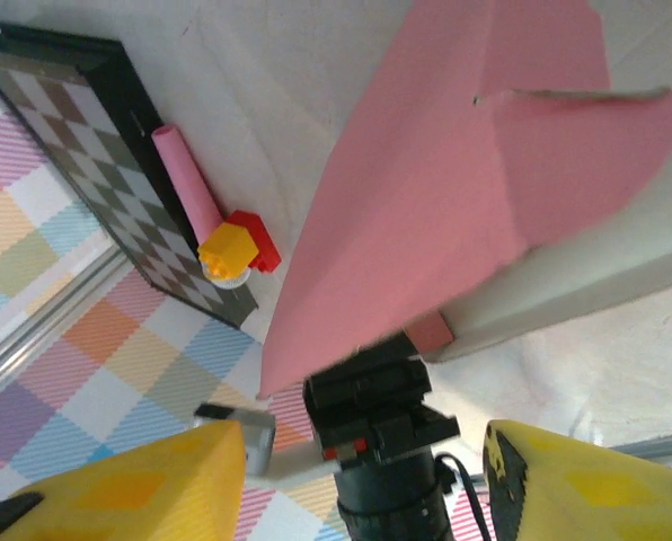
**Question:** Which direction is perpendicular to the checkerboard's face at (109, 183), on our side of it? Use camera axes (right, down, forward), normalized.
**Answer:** x=-0.52, y=0.71, z=-0.48

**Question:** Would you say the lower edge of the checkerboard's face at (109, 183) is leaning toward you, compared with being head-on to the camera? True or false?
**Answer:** False

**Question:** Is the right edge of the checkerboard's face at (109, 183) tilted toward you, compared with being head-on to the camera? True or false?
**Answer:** True

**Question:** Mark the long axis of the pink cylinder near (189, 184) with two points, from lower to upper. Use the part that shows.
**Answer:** (214, 238) and (162, 126)

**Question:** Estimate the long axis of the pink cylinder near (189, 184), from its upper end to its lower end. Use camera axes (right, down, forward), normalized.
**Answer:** x=0.20, y=0.76, z=0.62

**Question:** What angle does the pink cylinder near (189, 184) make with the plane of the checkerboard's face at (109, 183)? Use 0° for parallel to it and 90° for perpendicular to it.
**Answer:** 8 deg

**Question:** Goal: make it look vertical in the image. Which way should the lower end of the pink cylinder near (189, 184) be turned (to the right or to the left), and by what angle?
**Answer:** Turn it 25 deg left

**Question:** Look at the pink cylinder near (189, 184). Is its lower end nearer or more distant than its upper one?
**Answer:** More distant

